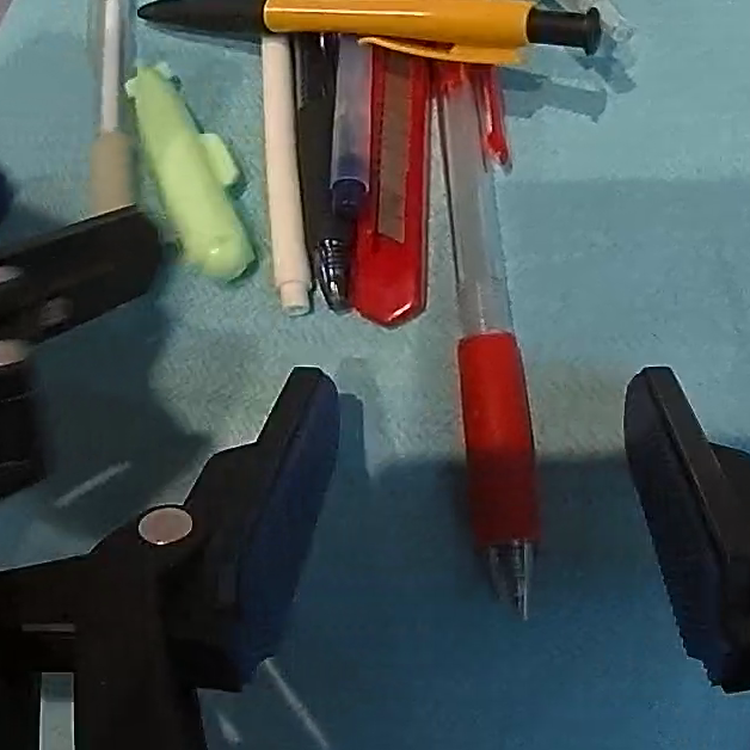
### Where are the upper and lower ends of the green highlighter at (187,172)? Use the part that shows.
(143,65) and (235,278)

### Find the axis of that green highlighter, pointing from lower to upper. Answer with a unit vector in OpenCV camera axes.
(-0.48, -0.82, 0.31)

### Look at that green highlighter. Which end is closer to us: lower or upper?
lower

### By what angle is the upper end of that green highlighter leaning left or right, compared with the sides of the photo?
23 degrees left

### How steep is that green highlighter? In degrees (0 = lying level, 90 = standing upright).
3 degrees

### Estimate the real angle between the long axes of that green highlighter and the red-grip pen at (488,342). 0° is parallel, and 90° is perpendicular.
27 degrees

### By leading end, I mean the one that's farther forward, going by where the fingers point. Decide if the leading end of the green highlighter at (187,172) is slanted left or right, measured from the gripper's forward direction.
left

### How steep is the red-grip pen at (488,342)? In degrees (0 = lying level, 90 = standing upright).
4 degrees

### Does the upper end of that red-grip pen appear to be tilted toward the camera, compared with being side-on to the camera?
no

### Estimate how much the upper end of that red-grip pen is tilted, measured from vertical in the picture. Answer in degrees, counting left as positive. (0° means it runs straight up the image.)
6

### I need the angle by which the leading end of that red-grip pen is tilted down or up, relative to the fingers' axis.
40 degrees up

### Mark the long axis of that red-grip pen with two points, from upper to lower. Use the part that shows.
(459,64) and (517,617)

